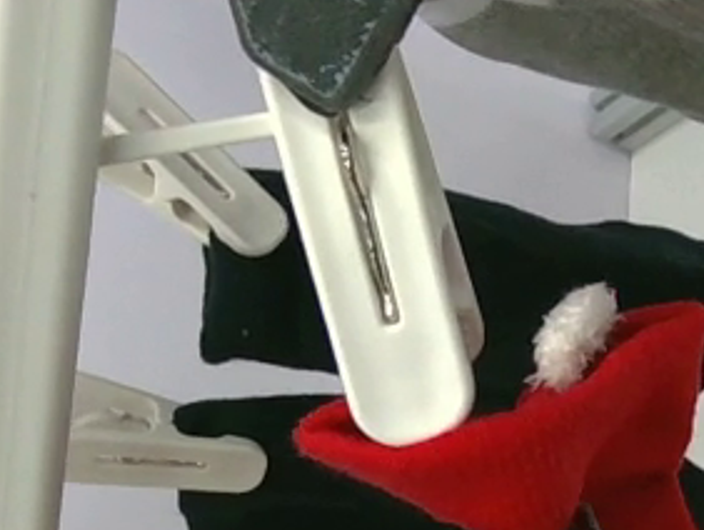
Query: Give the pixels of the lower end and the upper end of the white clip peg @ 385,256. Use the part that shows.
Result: 420,441 and 347,60
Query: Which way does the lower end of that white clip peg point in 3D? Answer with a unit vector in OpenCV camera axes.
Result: (0.19, 0.97, 0.14)
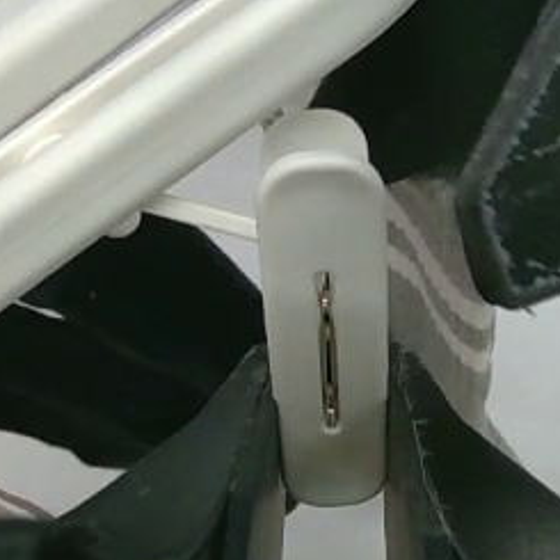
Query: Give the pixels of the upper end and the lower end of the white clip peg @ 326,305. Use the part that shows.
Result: 315,110 and 337,504
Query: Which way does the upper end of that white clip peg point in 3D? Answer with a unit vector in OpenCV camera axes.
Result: (-0.07, -0.89, -0.45)
